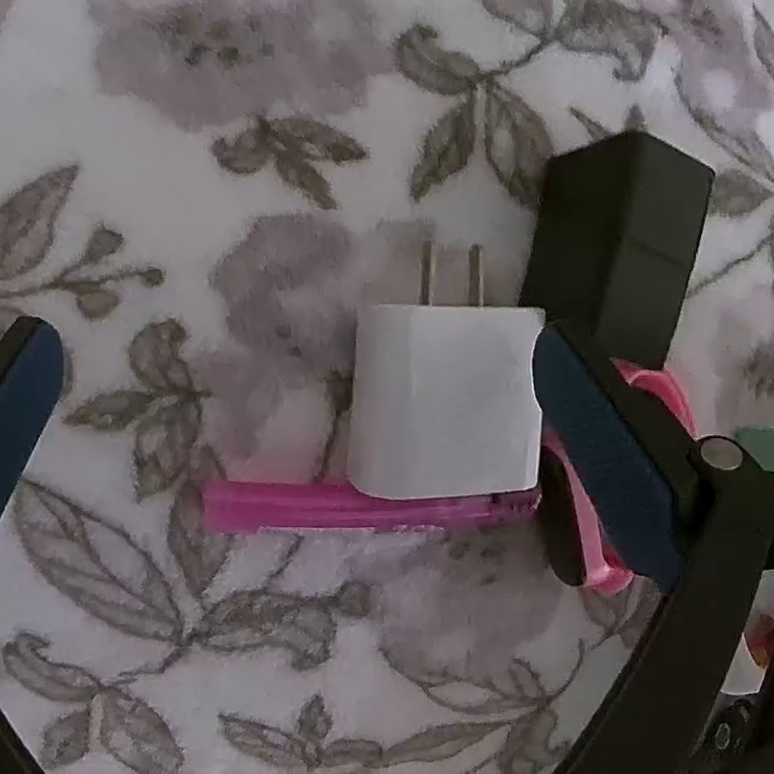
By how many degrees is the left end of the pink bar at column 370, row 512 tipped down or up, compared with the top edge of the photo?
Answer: 2 deg up
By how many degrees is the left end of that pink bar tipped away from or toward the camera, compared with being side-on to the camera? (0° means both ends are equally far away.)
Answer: 19 deg toward the camera
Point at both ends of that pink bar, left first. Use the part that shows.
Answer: column 202, row 498 and column 538, row 509
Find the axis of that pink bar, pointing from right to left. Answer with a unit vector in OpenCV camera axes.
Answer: (-0.95, -0.09, -0.31)
